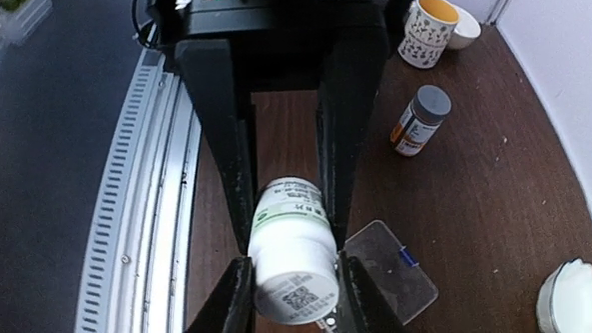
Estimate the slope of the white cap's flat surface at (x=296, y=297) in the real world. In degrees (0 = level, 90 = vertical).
56°
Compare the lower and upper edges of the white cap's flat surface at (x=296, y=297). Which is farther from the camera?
Lower
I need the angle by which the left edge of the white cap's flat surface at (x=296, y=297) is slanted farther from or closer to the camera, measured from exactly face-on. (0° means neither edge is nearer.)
4° closer
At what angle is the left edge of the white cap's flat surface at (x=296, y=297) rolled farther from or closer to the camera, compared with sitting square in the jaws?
2° closer
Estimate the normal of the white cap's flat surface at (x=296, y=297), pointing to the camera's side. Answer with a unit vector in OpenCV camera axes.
x=0.04, y=0.46, z=-0.88
